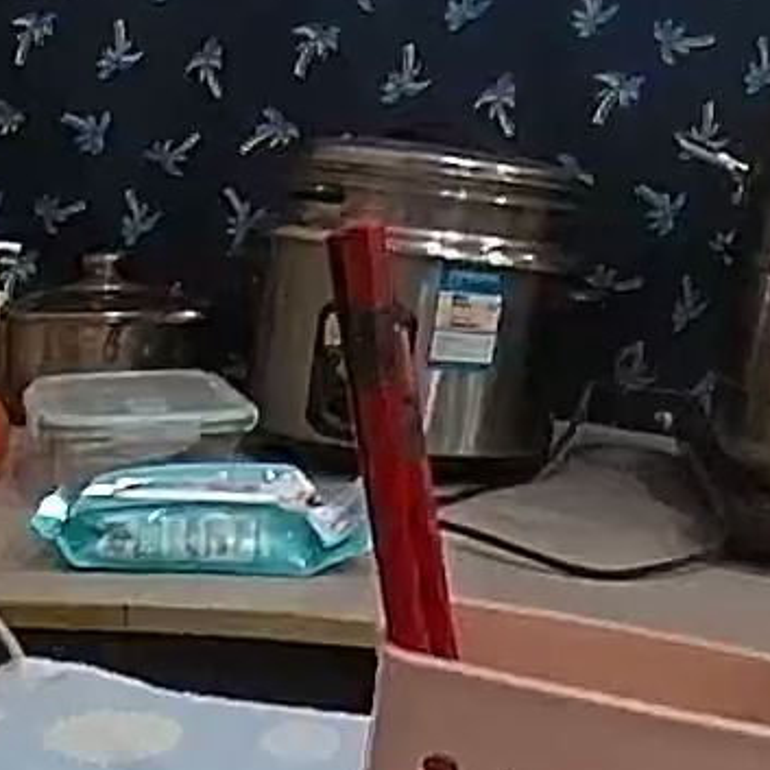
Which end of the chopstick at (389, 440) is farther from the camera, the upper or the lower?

The lower end

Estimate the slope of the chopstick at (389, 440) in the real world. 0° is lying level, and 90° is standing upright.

74°

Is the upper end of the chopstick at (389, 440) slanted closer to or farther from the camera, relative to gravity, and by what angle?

Closer to the camera by 1°

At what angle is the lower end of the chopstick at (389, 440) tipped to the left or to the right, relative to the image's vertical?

To the right by 9°

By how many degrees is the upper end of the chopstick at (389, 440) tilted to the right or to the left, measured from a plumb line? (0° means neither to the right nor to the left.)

To the left by 16°

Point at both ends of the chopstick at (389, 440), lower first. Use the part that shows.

(424, 662) and (355, 220)

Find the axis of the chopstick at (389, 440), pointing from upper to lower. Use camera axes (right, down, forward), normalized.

x=0.15, y=0.97, z=0.19

